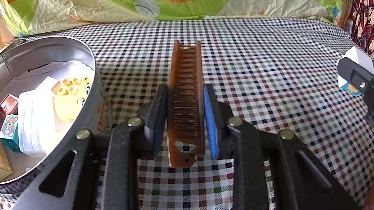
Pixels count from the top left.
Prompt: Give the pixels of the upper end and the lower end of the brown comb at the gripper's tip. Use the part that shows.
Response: (187, 40) and (184, 168)

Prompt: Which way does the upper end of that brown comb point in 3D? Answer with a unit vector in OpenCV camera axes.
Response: (0.02, -0.97, 0.26)

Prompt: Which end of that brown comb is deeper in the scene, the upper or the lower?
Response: The upper end.

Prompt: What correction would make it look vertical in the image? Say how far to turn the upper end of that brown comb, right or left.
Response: Turn it 1 degree left.

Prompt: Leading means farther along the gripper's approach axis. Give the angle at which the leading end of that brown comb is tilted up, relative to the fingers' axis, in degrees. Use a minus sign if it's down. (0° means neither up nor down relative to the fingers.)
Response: 40

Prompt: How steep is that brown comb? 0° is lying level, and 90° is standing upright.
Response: 25 degrees.

